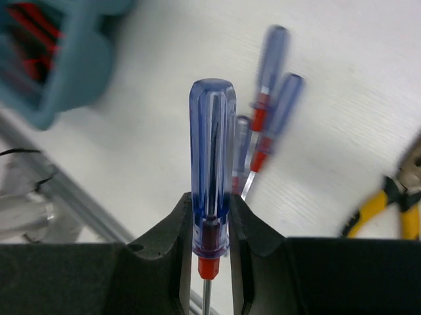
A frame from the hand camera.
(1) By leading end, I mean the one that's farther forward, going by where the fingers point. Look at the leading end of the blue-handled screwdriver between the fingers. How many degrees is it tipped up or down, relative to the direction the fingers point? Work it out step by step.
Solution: Ends: upper column 215, row 79; lower column 205, row 314
Axis, lower to upper (right, down, forward): (0.03, -0.88, -0.47)
Fingers: (0.00, -0.74, 0.67)
Result: up by 70°
